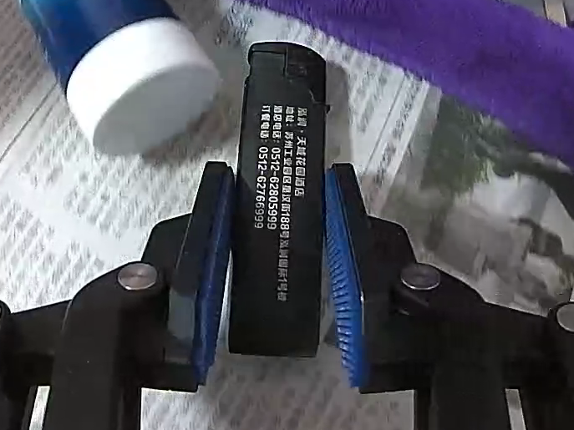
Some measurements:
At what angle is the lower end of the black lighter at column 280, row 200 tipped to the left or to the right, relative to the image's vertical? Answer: 4° left.
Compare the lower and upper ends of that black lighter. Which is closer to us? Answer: Lower.
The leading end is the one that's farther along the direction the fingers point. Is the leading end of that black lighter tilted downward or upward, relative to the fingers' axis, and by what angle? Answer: 44° up.
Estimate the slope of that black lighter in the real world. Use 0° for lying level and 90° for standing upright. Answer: 1°.
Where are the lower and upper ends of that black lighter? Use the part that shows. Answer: column 268, row 355 and column 292, row 43
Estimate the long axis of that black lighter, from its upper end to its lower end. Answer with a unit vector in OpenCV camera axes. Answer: x=-0.07, y=0.97, z=-0.22
